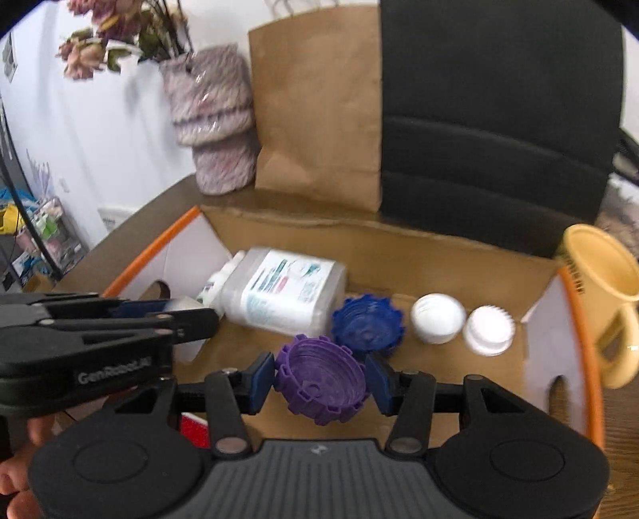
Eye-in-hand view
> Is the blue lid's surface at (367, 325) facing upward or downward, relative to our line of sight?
up
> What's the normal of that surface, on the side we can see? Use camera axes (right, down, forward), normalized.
x=-0.11, y=-0.72, z=-0.69
